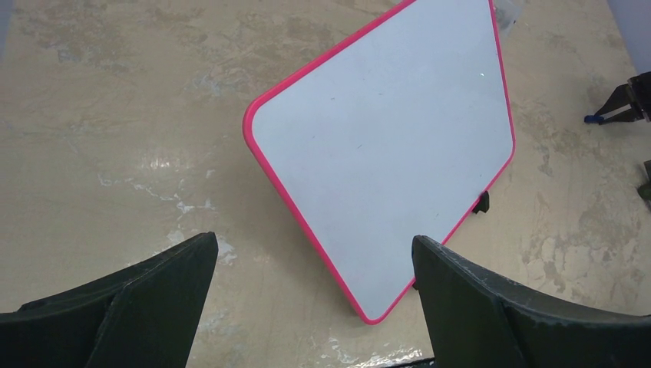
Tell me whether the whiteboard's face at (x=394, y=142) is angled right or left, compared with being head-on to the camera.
Right
